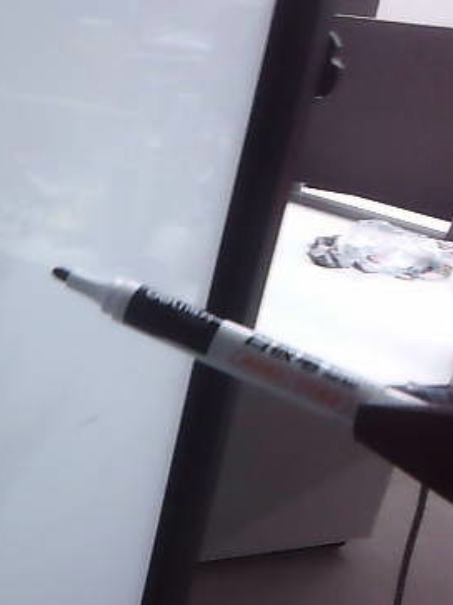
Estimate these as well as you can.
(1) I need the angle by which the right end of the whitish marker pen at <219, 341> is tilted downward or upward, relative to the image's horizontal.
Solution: down by 23°
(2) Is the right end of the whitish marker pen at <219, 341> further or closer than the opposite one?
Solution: closer
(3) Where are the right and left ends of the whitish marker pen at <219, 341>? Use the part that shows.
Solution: <413, 425> and <53, 270>
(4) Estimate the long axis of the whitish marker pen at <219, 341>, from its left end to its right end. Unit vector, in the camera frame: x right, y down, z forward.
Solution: (0.91, 0.39, -0.16)
